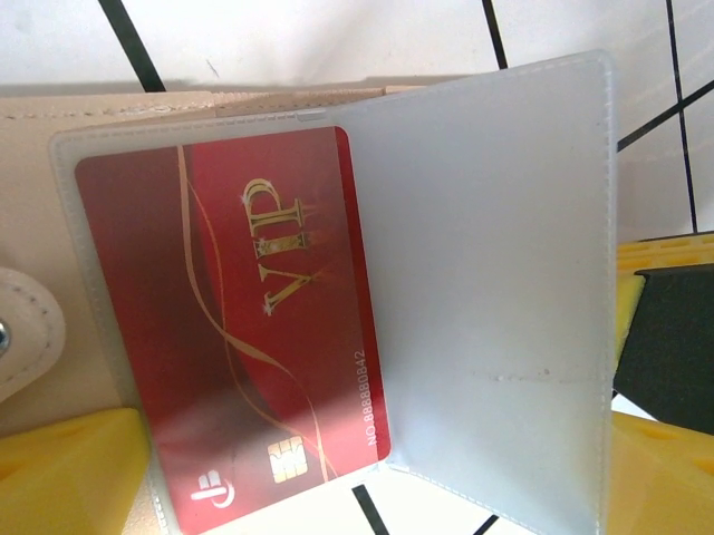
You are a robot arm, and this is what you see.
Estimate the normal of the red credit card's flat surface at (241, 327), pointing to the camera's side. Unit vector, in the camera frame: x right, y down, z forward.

(0.46, 0.12, -0.88)

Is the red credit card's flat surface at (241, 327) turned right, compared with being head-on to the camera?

Yes.

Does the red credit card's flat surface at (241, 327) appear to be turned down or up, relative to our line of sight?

Down.

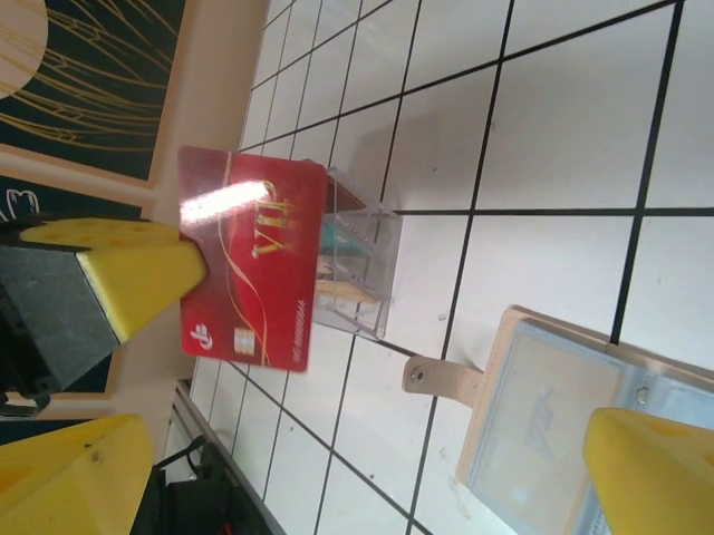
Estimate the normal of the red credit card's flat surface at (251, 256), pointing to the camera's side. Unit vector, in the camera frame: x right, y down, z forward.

(-0.10, 0.28, -0.95)

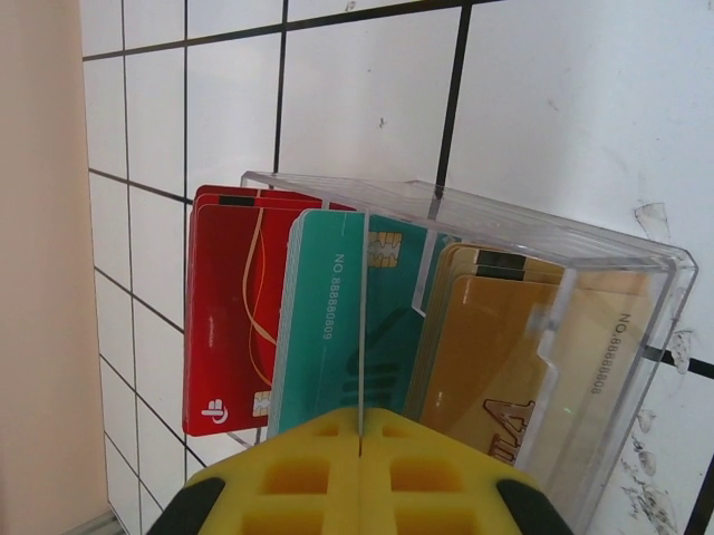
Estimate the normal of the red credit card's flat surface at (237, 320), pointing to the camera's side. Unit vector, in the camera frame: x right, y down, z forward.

(0.42, 0.32, -0.85)

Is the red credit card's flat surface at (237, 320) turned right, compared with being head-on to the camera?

Yes.

